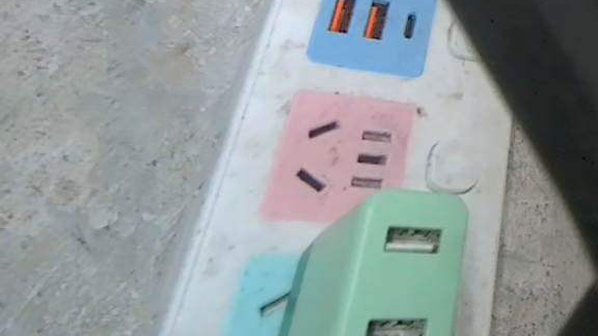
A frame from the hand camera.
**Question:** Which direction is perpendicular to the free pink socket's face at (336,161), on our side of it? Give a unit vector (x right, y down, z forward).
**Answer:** (0.23, -0.29, -0.93)

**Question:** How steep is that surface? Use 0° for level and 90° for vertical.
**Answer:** 1 deg

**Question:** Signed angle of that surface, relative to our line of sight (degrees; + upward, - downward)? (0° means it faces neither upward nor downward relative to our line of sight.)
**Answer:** 18

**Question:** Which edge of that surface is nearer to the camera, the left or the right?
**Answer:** left

